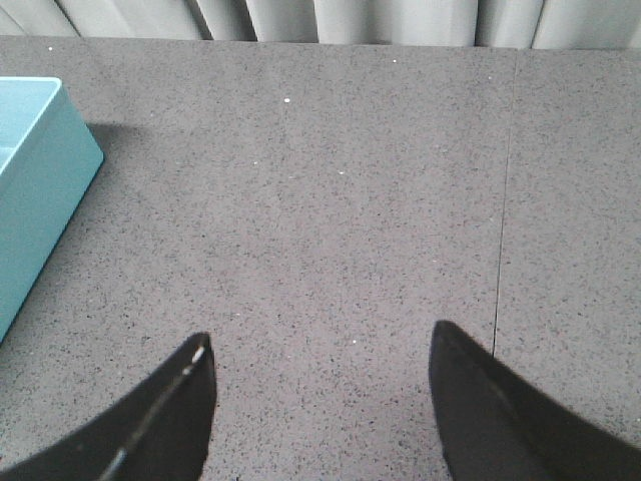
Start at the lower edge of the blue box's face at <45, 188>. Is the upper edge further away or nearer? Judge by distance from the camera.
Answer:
Nearer.
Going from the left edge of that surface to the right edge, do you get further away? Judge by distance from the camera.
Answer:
Yes.
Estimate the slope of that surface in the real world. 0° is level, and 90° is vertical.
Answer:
85 deg.
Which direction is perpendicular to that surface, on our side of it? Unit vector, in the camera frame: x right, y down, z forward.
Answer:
(0.98, 0.13, -0.16)
